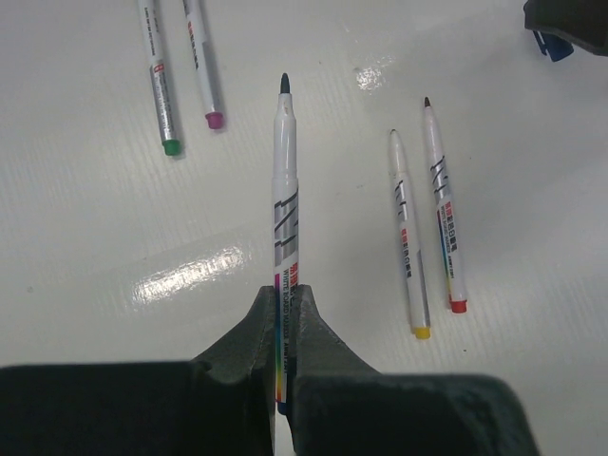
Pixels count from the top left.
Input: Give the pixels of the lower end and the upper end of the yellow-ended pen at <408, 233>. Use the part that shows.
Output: <423, 339> and <393, 129>
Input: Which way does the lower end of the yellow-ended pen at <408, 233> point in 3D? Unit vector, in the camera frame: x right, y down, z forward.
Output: (0.13, 0.99, -0.06)
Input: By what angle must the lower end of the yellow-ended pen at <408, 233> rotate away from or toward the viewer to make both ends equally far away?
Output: turn it 1 degree away from the viewer
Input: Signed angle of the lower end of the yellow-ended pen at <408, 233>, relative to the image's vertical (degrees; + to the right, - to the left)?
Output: 8
